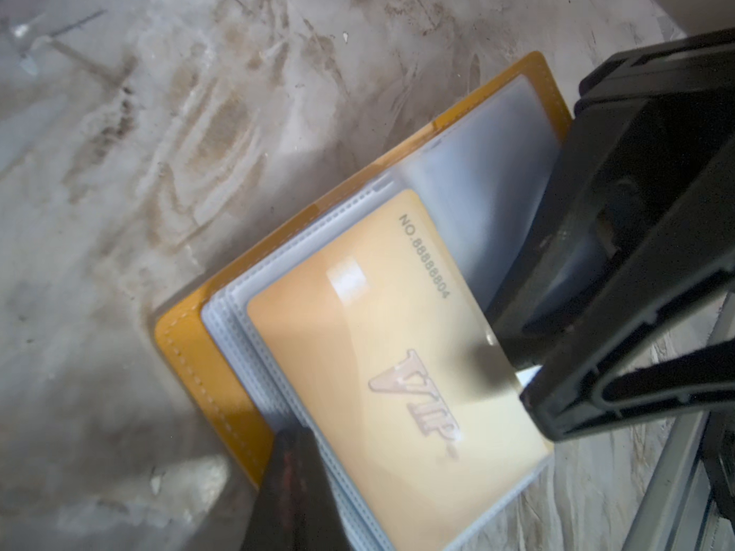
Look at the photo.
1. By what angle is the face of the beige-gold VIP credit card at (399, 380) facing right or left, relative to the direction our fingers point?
10° right
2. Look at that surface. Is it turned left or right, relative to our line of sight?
right
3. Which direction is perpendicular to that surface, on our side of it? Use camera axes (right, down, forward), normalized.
[0.36, 0.05, -0.93]
